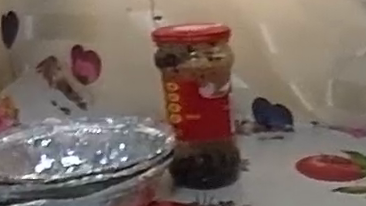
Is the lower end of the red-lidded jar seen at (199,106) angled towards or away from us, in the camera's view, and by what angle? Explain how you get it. Ends: lower (207,188); upper (189,23)
Axis, upper to lower (right, down, forward): [0.10, 0.97, 0.24]
Result: 14 deg away from us
